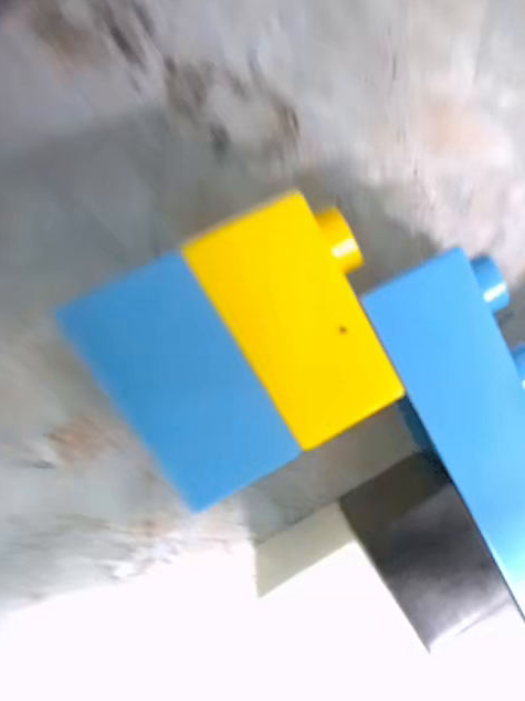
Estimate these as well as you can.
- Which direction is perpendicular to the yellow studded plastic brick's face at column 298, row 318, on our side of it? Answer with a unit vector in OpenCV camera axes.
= x=-0.02, y=0.08, z=-1.00
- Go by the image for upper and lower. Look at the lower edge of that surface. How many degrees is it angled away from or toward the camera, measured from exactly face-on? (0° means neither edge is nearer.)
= Away from the camera by 2 degrees
